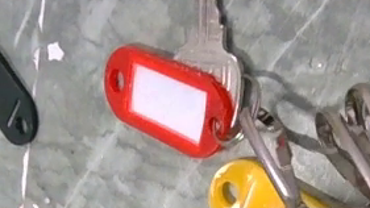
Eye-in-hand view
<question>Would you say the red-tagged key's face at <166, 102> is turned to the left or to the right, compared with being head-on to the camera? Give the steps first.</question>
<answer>Normal (right, down, forward): (-0.69, 0.08, -0.72)
Result: Left.</answer>
